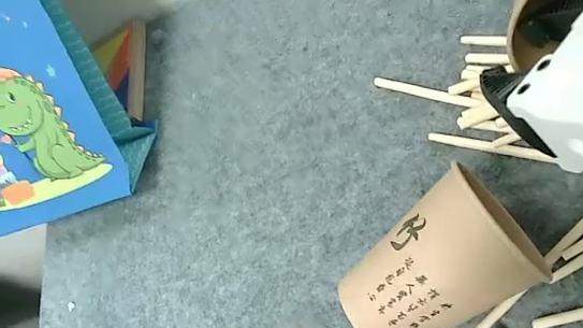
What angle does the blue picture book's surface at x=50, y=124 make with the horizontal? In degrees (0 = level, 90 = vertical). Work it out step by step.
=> Normal (right, down, forward): [-0.28, 0.26, -0.92]
Up: [-0.55, -0.38, -0.74]
Result: 42°.
